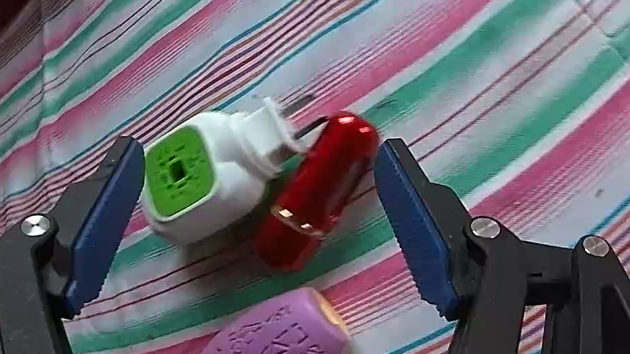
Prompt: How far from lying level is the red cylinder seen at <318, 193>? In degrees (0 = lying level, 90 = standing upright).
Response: 2 deg

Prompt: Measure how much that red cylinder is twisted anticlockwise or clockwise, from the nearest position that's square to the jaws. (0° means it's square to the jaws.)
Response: 34 deg clockwise

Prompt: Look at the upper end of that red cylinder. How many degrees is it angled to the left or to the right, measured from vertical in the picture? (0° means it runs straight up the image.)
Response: 32 deg right

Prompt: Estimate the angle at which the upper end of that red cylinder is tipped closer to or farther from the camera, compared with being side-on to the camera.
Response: 4 deg closer

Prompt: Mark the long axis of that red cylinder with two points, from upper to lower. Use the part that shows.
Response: <362, 118> and <270, 266>

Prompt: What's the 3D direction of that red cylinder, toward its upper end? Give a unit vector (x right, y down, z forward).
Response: x=0.51, y=-0.86, z=-0.03

